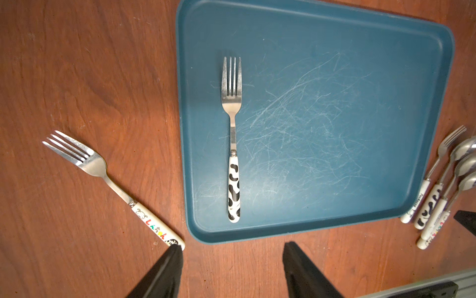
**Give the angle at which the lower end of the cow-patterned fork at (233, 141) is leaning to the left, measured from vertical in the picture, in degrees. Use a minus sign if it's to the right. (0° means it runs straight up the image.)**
-1

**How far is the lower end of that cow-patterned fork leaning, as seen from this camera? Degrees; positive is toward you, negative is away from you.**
-7

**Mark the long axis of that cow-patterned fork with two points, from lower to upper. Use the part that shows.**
(234, 222) and (231, 57)

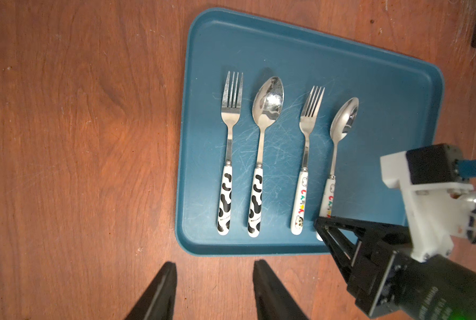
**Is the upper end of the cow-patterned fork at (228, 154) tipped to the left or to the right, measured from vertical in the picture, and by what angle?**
3° to the right

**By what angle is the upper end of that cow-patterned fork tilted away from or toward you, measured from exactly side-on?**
1° toward me

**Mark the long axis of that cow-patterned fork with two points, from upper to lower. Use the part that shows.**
(233, 71) and (223, 235)

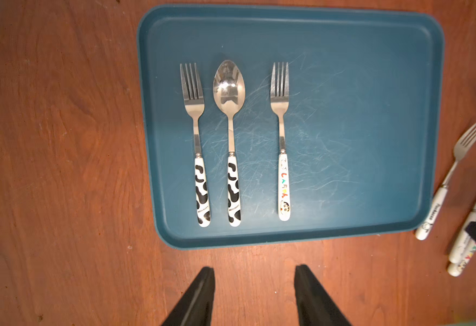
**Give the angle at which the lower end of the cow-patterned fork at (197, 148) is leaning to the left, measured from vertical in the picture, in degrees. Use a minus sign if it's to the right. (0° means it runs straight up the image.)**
-5

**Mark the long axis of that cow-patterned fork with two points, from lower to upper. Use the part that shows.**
(204, 226) and (190, 63)

